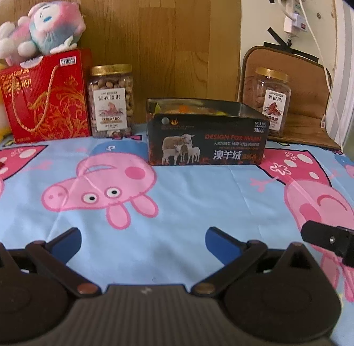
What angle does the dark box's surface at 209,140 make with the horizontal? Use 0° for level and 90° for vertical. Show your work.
Normal (right, down, forward): (0.15, 0.53, -0.83)
Up: (0.07, -0.82, -0.57)
Result: 87 degrees.
